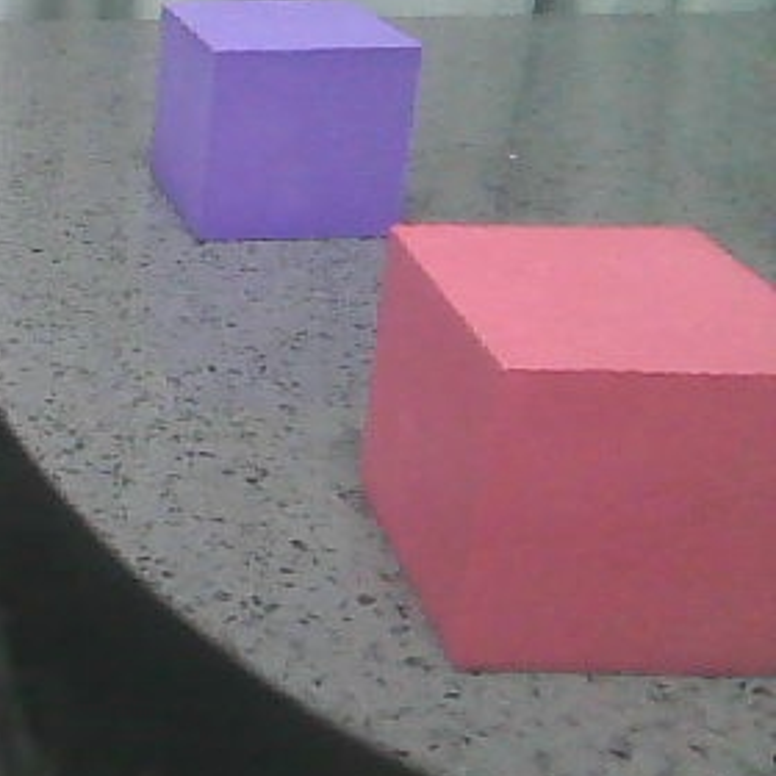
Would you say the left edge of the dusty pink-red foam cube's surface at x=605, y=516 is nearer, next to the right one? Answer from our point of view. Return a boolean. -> true
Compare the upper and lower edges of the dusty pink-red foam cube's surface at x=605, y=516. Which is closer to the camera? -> the upper edge
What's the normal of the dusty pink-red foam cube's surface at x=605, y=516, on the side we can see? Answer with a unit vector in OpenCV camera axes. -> [0.25, 0.48, -0.84]
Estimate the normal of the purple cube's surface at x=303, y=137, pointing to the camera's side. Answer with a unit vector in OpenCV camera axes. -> [0.36, 0.49, -0.80]
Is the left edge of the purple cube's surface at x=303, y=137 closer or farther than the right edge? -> closer
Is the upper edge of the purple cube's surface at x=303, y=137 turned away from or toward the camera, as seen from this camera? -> toward the camera
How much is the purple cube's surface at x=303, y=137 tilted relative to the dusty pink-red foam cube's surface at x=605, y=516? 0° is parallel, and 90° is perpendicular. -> 7 degrees
